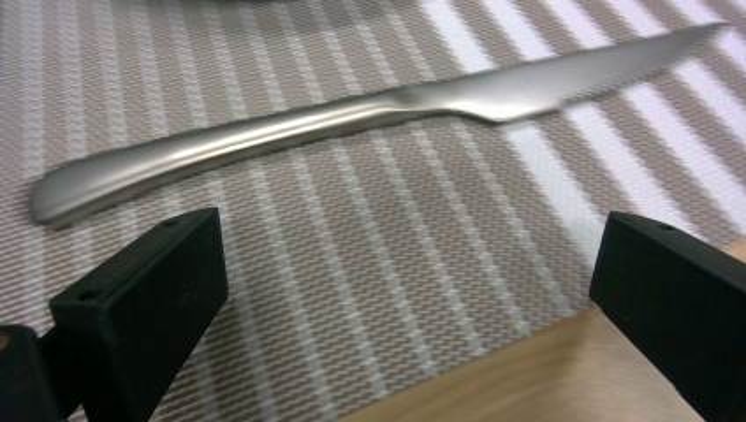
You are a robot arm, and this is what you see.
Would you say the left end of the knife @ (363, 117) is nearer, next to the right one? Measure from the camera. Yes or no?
Yes.
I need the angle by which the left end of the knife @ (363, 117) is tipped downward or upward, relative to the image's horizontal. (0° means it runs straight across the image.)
11 deg downward.
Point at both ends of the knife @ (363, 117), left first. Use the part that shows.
(18, 188) and (723, 45)
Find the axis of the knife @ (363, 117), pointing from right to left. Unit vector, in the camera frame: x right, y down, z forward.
x=-0.97, y=0.23, z=-0.12
